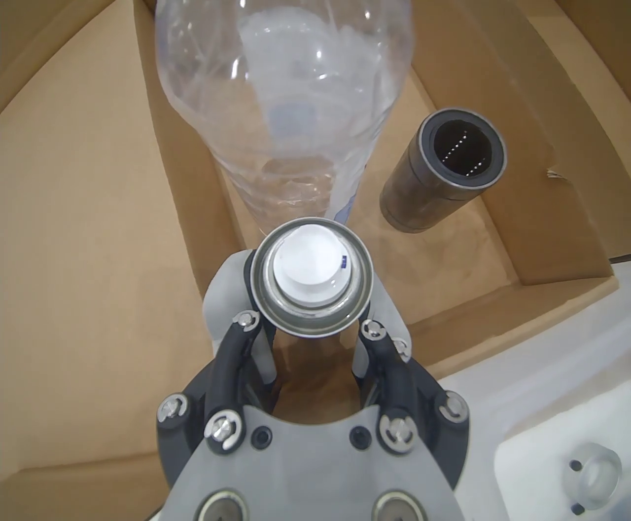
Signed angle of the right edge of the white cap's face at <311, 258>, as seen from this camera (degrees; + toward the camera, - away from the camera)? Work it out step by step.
Normal (right, down, forward): x=0.00, y=-0.25, z=-0.97
Result: 1
